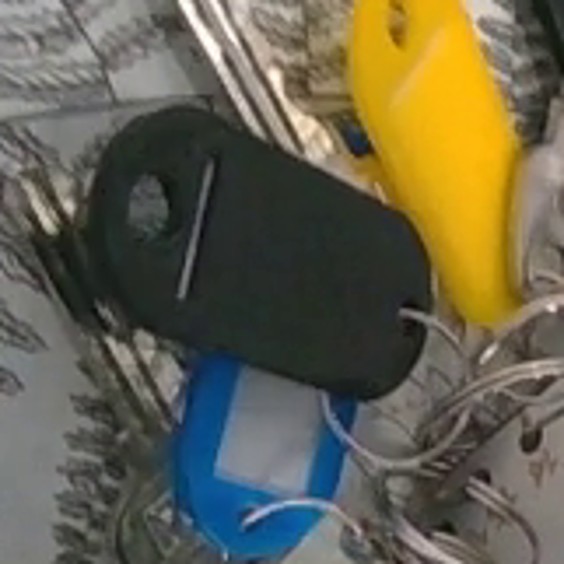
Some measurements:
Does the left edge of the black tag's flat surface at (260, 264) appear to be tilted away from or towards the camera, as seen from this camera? Towards.
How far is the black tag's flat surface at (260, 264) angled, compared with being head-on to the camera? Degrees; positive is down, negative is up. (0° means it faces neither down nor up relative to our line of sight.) 6
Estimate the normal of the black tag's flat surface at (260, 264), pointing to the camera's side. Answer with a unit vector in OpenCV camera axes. x=0.65, y=0.09, z=-0.75
